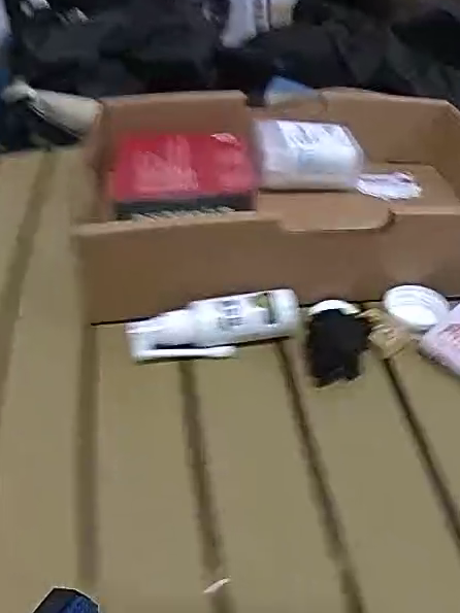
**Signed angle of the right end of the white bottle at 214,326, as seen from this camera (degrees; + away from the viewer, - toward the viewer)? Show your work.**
Ends: right 299,306; left 130,347
Axis, left to right (right, down, forward): [0.97, -0.22, 0.09]
Result: 4

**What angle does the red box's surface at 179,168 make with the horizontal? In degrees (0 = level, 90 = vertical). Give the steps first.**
Normal (right, down, forward): [0.01, -0.76, -0.66]
Up: [0.01, -0.77, -0.64]
Result: 1 deg

